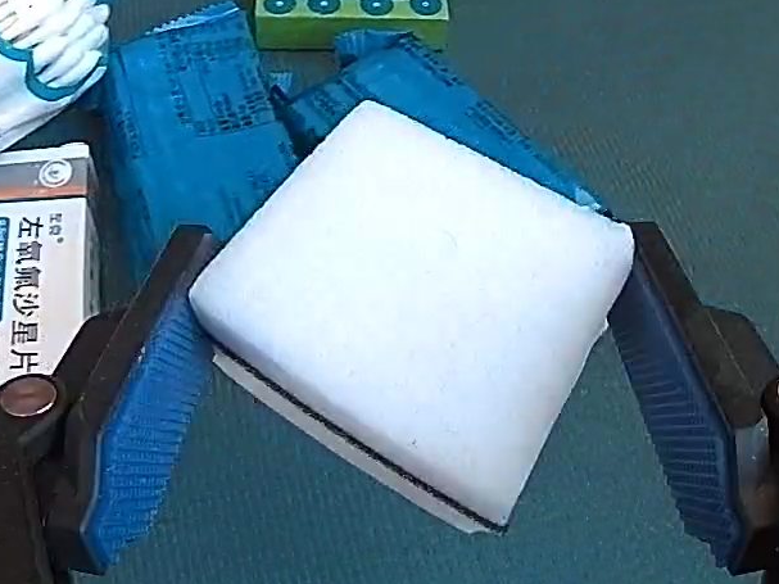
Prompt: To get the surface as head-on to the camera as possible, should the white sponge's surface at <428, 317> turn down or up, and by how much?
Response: turn it 23 degrees down

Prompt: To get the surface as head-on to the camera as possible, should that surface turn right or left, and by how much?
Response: turn it 6 degrees left

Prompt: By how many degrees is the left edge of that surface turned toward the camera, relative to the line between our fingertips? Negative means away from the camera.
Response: 4

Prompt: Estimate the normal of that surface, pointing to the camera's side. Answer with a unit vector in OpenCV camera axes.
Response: x=0.05, y=-0.41, z=-0.91

